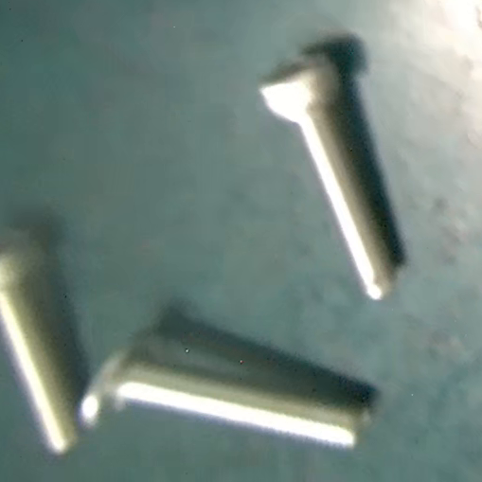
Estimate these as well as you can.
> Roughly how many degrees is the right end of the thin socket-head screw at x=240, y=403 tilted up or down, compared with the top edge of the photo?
13° down
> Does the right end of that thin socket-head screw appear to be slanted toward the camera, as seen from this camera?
Yes
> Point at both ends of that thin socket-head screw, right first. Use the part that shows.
x=363, y=432 and x=99, y=370
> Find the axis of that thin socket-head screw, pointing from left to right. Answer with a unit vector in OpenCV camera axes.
(0.86, 0.37, -0.35)
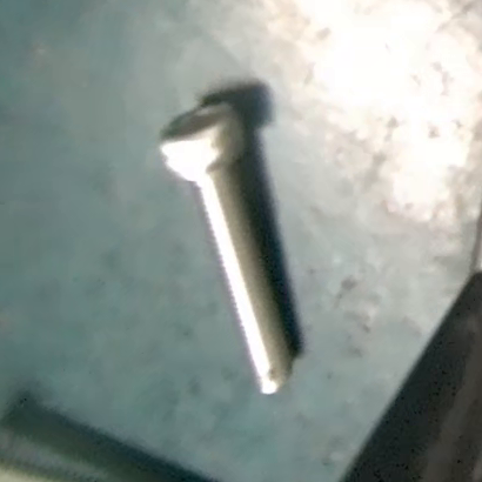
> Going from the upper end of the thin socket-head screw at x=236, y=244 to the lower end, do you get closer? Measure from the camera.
No
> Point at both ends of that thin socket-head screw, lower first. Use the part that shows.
x=281, y=388 and x=193, y=109
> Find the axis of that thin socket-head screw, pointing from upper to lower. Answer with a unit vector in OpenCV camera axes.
(0.33, 0.82, 0.47)
